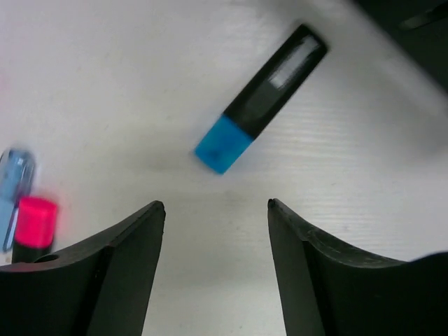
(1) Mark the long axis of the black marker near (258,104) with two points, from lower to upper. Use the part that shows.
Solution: (206,164) and (317,36)
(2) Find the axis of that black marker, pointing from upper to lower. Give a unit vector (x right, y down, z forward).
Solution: (-0.65, 0.76, 0.03)
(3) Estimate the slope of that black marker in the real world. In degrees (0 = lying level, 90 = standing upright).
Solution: 11°
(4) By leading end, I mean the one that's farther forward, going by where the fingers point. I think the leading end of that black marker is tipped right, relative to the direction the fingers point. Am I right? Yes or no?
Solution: Yes
